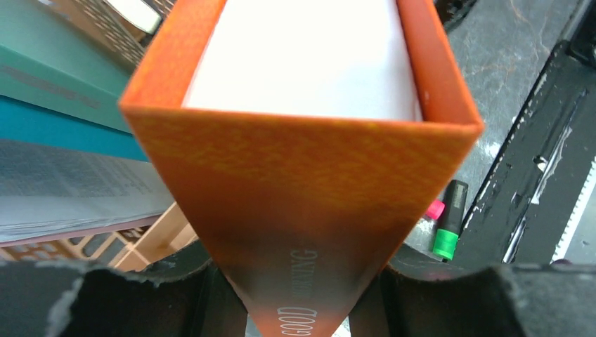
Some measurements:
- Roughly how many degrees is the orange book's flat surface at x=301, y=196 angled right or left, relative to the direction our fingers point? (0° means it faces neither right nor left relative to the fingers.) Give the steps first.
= Normal (right, down, forward): (-0.07, 0.78, -0.62)
Fingers: (0.00, -0.77, 0.64)
Result: 4° left.
